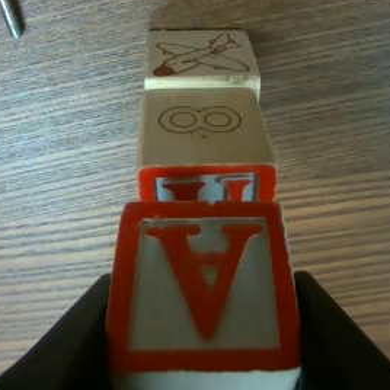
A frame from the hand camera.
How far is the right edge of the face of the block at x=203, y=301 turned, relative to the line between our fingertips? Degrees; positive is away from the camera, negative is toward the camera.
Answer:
1
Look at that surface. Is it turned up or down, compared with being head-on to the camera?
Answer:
up
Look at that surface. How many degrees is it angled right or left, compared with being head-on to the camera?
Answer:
0°
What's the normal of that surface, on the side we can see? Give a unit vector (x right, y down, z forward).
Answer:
x=-0.01, y=-0.51, z=-0.86
